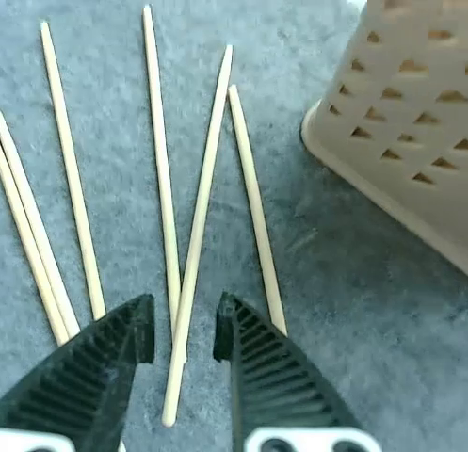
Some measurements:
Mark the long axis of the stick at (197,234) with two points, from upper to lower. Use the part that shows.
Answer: (227,45) and (166,425)
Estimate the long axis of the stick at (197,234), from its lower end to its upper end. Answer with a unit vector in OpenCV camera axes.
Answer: x=0.13, y=-0.95, z=0.29
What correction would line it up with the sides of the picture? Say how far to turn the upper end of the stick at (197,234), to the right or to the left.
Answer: Turn it 9 deg left.
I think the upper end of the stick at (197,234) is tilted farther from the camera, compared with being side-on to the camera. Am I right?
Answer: Yep.
